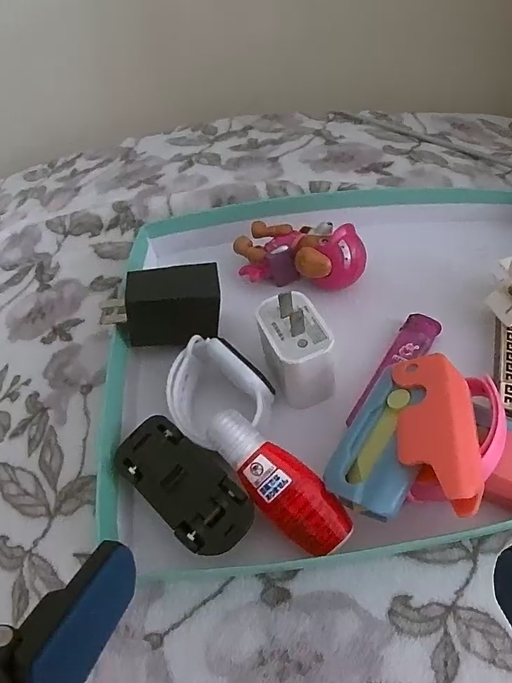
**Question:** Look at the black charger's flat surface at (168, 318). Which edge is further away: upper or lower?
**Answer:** Lower

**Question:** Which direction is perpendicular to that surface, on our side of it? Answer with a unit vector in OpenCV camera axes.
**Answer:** x=0.08, y=0.72, z=-0.69

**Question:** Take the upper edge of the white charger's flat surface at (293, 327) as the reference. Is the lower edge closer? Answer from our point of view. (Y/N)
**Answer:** Y

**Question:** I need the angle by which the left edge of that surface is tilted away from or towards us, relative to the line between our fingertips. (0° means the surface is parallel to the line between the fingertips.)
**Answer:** Away by 3 degrees

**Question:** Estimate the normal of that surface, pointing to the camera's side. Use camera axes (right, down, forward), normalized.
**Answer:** x=-0.16, y=-0.60, z=-0.79

